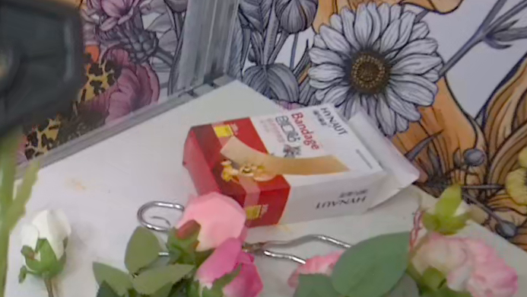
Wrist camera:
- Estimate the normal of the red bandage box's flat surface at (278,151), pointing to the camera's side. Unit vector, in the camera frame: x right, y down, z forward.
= [0.21, -0.75, -0.63]
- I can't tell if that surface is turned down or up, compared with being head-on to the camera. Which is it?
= up
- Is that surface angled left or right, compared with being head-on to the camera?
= right
